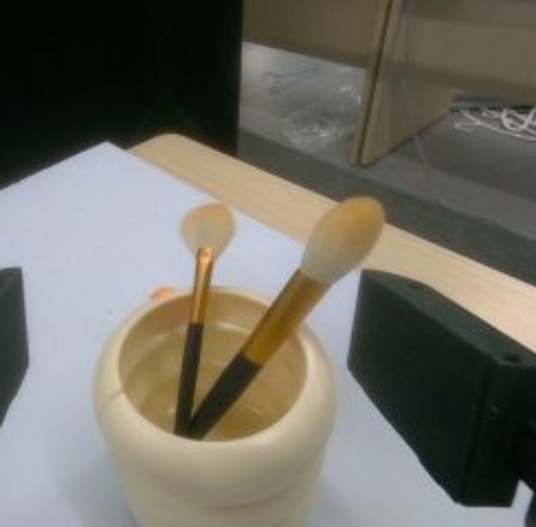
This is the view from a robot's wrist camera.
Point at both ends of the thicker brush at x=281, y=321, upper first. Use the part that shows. x=374, y=199 and x=191, y=437
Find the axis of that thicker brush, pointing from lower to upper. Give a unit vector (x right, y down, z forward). x=0.53, y=-0.78, z=-0.32
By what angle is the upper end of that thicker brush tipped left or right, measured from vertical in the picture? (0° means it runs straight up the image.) 38° right.
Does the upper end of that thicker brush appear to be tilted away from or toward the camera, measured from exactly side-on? Toward the camera.
